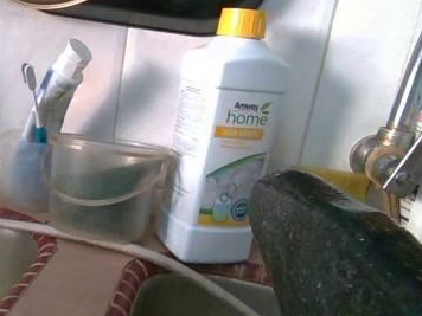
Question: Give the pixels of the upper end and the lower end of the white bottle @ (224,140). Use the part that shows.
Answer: (250,9) and (198,264)

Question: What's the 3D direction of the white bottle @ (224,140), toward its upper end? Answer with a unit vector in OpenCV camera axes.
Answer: x=0.19, y=-0.97, z=-0.17

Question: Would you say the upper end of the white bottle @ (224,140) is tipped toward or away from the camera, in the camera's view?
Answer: toward

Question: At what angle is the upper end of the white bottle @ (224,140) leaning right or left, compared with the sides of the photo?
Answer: 12 degrees right

